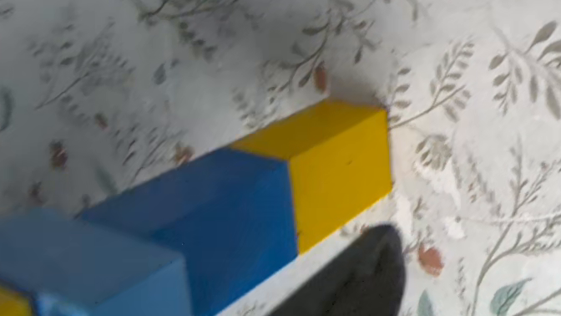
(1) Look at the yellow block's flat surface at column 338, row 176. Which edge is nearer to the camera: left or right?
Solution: Left
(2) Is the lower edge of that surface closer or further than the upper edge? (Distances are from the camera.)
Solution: Further
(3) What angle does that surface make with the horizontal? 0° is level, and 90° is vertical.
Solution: 82°
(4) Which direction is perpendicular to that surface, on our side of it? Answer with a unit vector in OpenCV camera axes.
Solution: x=0.47, y=0.23, z=-0.85
